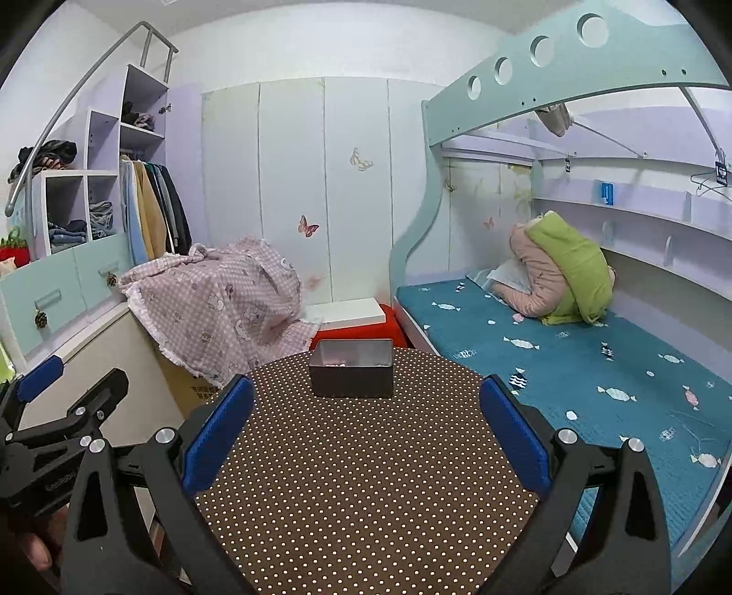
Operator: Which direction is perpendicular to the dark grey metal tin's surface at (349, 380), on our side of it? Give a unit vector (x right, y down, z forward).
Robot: [-0.07, 0.33, -0.94]
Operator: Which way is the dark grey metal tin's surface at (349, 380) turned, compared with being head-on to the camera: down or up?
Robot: down
